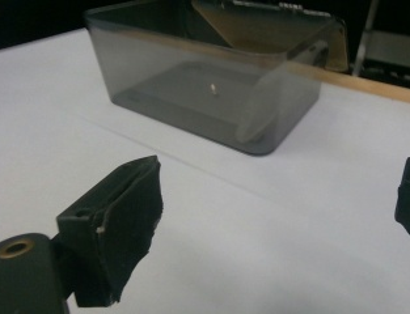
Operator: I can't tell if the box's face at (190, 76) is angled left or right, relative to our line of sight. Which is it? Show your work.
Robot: Normal (right, down, forward): x=-0.60, y=0.55, z=-0.59
Result: left
